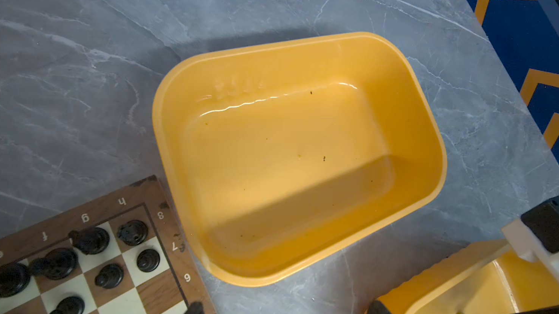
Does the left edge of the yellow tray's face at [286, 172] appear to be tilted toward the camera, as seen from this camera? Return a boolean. True
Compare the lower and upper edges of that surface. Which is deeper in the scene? Upper
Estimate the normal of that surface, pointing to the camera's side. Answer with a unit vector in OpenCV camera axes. x=0.27, y=-0.27, z=-0.92
